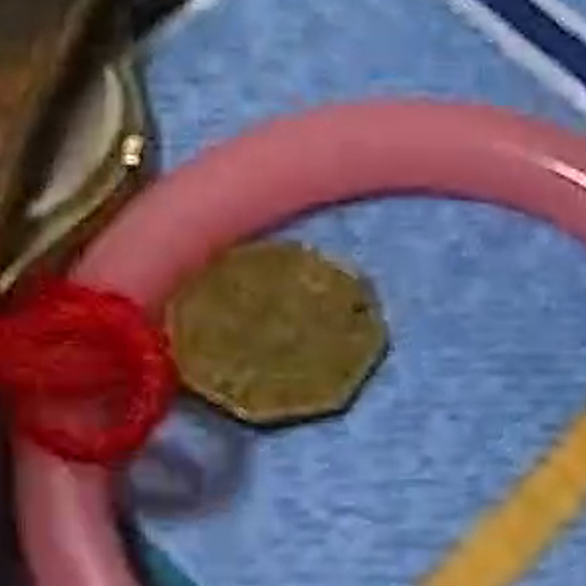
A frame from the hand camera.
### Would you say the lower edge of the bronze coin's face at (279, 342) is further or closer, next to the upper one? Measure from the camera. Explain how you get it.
Normal (right, down, forward): [-0.05, -0.49, -0.87]
Result: Closer.

